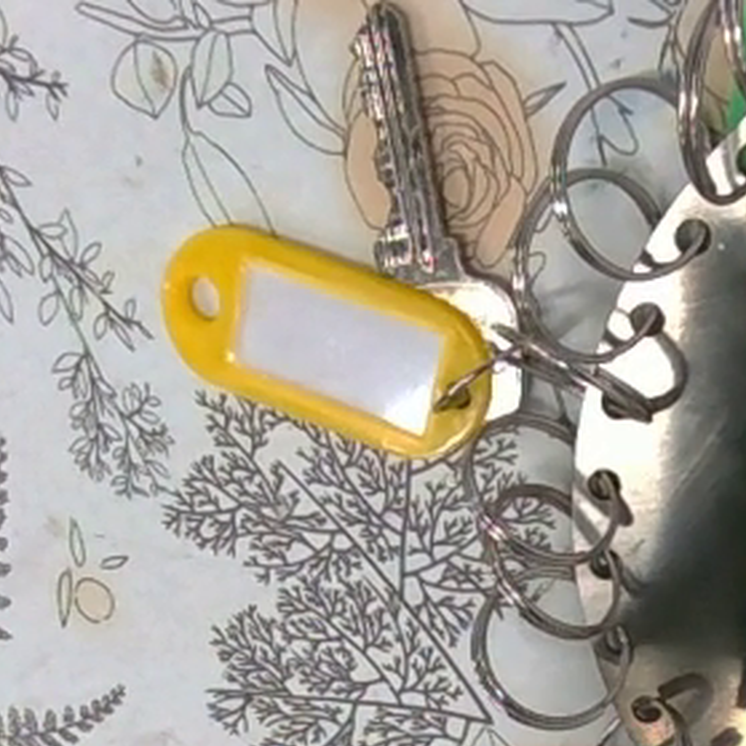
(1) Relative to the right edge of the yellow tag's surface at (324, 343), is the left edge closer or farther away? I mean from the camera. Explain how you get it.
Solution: Normal (right, down, forward): x=-0.41, y=0.13, z=-0.90
Result: Farther away
